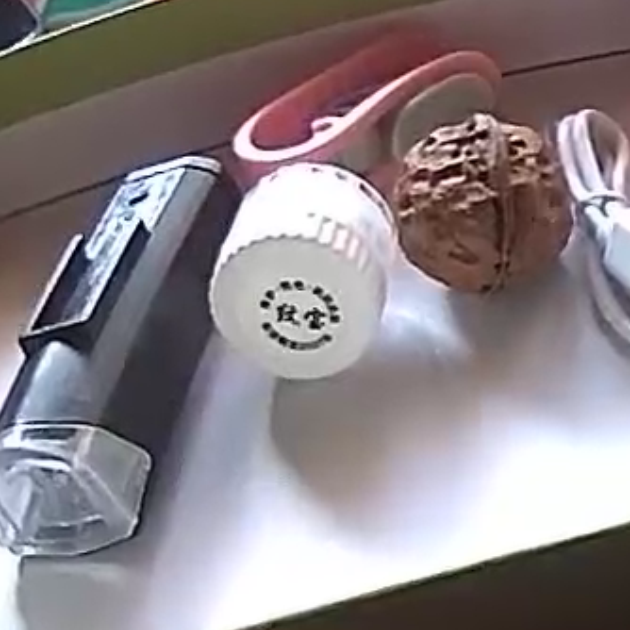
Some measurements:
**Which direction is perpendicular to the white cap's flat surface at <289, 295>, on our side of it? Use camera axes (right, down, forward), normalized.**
[-0.14, 0.59, -0.79]

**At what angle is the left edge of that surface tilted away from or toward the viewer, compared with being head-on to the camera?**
11° away

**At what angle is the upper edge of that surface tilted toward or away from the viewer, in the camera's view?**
36° toward

